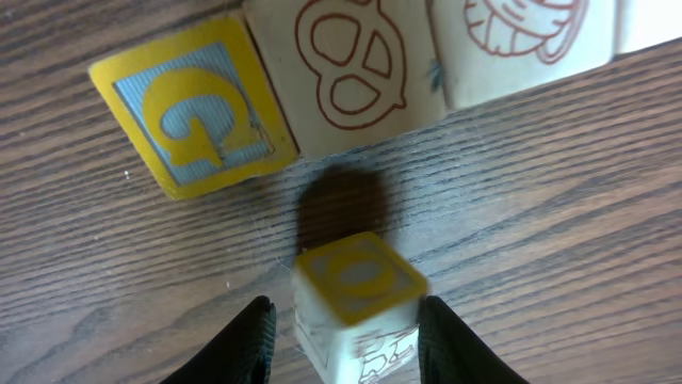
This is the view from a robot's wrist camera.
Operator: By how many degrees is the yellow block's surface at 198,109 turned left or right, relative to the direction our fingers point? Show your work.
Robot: Normal (right, down, forward): x=0.01, y=0.47, z=-0.88
Fingers: x=0.01, y=-0.44, z=0.90
Result: 1° right
